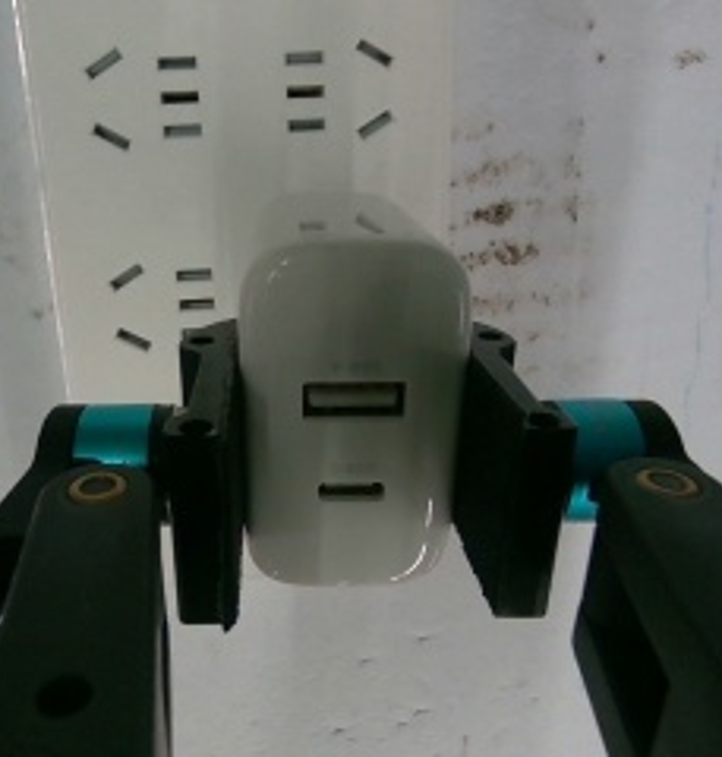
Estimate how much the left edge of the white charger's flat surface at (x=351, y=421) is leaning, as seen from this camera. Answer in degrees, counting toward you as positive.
7
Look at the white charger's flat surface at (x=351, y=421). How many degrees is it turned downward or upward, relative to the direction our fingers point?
0°
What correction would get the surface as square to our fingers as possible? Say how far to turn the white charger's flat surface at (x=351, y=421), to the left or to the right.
0°
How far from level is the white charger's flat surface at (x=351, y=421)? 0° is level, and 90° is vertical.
5°
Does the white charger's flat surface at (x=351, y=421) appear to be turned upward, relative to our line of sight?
No
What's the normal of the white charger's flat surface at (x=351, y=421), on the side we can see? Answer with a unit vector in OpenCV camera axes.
[0.12, 0.31, -0.94]
